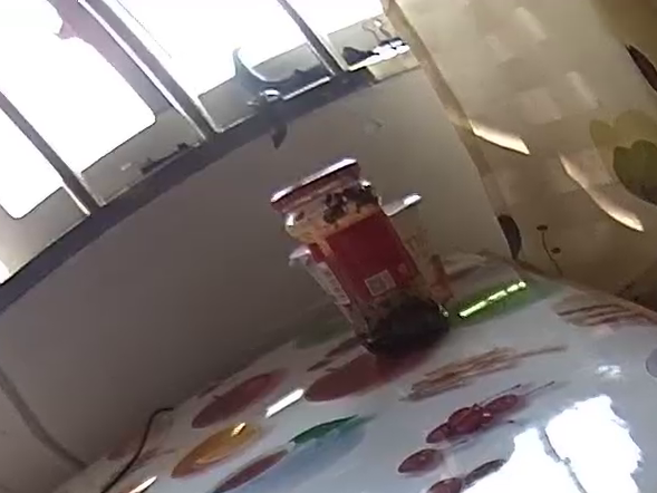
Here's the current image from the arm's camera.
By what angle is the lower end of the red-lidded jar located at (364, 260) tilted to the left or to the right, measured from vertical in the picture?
right by 28 deg
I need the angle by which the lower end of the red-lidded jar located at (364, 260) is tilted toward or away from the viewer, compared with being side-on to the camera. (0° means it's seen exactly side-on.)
away by 7 deg
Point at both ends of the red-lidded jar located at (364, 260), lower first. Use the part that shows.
(410, 350) and (315, 172)
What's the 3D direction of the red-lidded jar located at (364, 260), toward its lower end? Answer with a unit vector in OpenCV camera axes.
x=0.44, y=0.90, z=0.08
